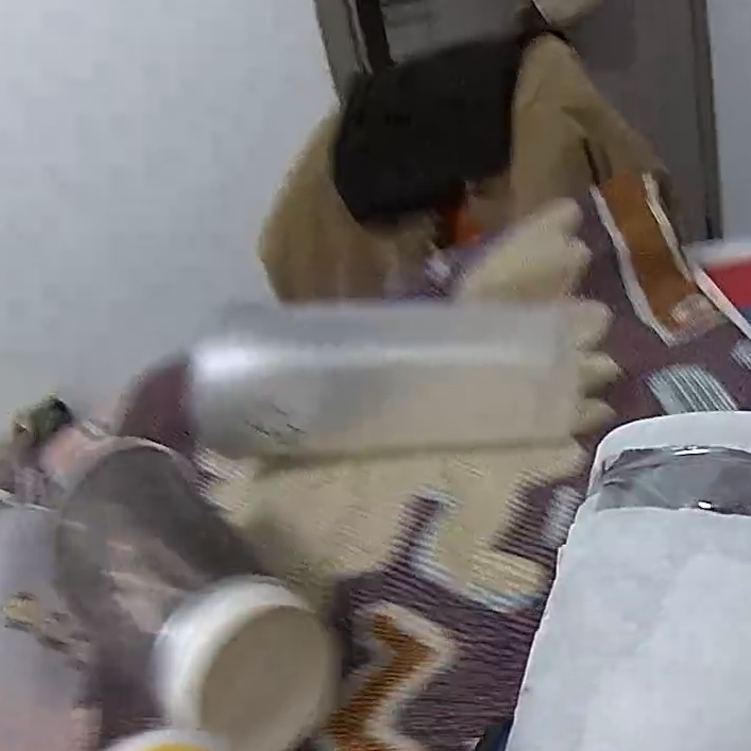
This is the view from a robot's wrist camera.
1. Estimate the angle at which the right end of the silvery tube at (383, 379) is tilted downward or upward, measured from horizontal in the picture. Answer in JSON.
{"direction": "up", "degrees": 4}
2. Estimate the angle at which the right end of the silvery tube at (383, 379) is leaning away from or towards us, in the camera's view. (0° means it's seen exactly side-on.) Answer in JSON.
{"direction": "towards", "degrees": 24}
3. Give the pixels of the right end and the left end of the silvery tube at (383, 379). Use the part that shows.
(583, 372) and (187, 398)
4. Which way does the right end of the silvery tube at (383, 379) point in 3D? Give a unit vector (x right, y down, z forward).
x=0.92, y=-0.04, z=-0.39
